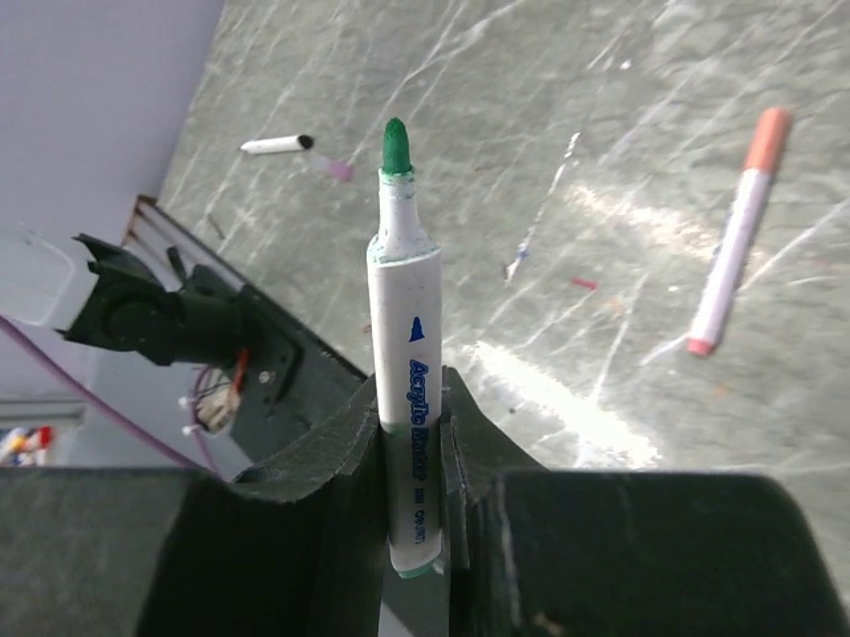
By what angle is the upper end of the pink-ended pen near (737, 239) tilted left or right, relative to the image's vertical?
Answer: right by 18°
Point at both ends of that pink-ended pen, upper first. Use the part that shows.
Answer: (780, 108) and (699, 356)
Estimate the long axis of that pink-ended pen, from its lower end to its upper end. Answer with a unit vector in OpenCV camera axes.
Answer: [0.28, -0.96, -0.08]
